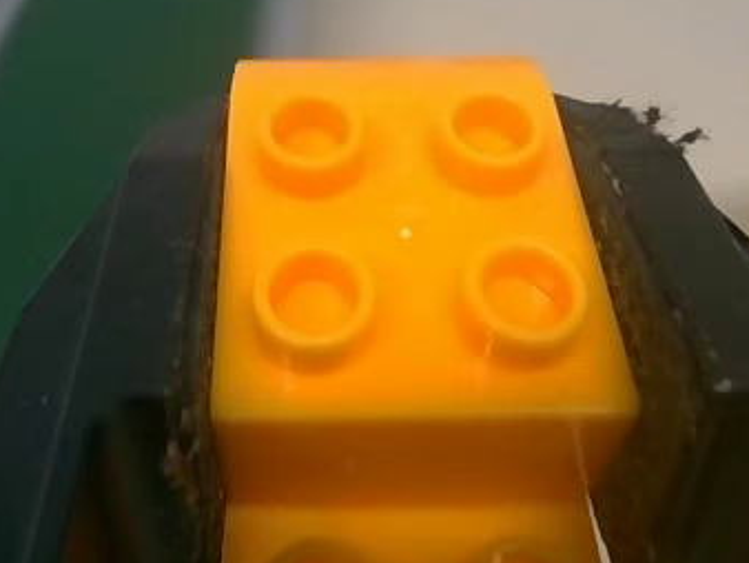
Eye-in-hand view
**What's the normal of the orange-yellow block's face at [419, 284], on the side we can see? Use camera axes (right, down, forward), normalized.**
x=0.03, y=-0.49, z=-0.87

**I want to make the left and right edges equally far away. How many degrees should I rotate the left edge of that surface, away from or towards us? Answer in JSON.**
{"turn": "away", "degrees": 4}

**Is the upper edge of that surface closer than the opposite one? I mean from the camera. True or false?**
false

